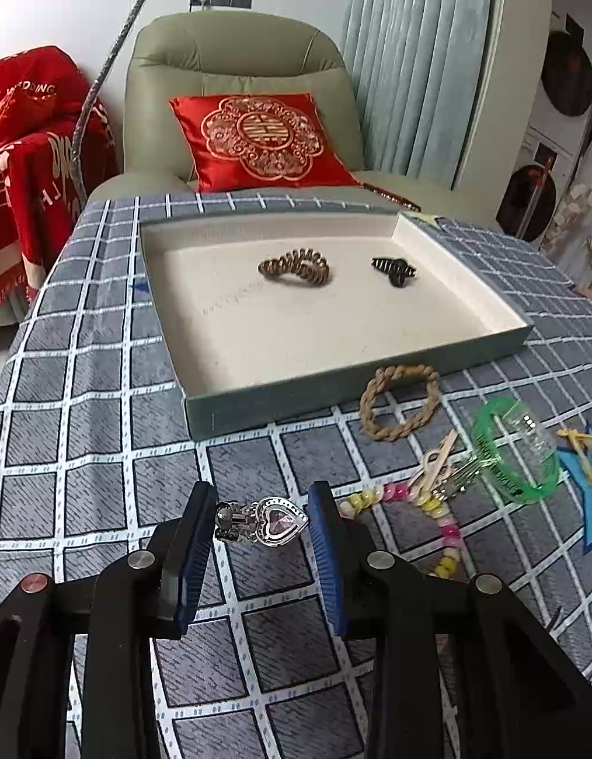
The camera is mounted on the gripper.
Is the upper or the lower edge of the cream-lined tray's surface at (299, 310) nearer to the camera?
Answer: lower
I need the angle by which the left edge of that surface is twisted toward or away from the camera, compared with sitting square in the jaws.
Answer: toward by 4°
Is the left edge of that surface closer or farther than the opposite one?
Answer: closer
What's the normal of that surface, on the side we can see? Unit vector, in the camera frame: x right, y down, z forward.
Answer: [0.16, -0.67, -0.72]
